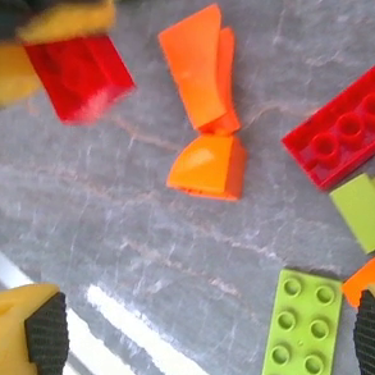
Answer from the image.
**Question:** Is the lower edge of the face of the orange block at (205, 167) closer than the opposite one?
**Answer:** Yep

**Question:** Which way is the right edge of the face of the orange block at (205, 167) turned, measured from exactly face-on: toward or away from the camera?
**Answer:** Toward

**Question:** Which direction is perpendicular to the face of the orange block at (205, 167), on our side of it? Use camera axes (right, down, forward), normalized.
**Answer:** (-0.36, -0.16, -0.92)

